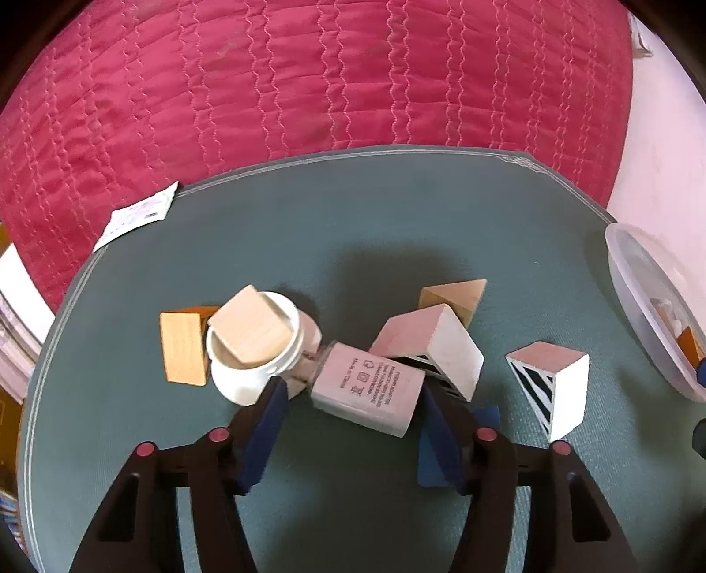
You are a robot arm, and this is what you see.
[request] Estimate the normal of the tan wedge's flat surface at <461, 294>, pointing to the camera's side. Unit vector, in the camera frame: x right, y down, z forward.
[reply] [-0.08, -0.65, -0.76]
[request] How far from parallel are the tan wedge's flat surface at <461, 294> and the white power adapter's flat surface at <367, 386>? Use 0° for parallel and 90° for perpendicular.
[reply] 4°.
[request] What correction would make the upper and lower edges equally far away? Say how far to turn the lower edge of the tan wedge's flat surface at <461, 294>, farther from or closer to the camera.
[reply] Turn it farther from the camera by 40°.
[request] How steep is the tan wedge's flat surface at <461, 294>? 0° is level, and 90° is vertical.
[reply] 4°.
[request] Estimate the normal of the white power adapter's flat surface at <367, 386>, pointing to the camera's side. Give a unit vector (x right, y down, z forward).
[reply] [-0.04, -0.62, -0.79]
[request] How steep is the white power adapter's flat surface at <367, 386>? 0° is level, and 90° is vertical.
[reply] 7°.
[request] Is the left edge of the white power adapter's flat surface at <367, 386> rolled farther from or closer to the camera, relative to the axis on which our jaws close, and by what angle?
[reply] Farther from the camera by 3°.
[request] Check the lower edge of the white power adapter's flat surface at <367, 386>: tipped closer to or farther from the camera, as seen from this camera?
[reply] Closer to the camera.
